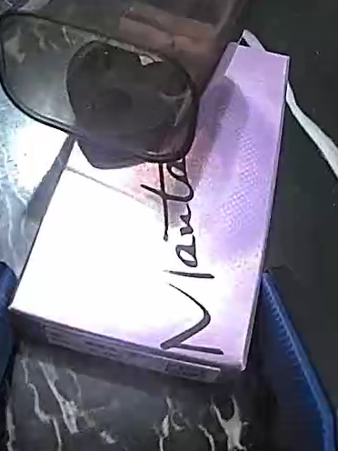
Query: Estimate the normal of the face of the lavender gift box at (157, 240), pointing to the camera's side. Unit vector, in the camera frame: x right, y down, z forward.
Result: [0.11, -0.42, -0.90]
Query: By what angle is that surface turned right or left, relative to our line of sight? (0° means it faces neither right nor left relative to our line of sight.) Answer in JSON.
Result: {"direction": "right", "degrees": 6}
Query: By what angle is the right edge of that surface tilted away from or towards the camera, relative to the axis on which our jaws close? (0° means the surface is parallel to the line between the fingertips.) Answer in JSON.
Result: {"direction": "away", "degrees": 2}
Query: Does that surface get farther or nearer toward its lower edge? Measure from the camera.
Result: nearer
